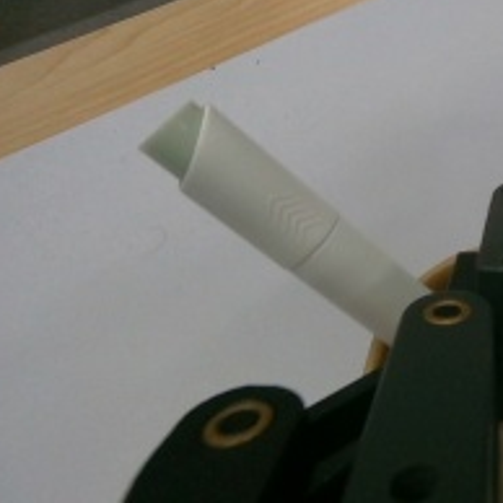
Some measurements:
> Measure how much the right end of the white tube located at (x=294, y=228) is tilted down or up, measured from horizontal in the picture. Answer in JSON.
{"direction": "down", "degrees": 39}
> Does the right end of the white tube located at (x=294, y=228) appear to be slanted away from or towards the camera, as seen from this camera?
away
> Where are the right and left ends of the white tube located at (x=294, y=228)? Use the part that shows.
(x=407, y=320) and (x=167, y=123)
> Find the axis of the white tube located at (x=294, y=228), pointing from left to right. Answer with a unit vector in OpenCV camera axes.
[0.73, 0.62, 0.27]
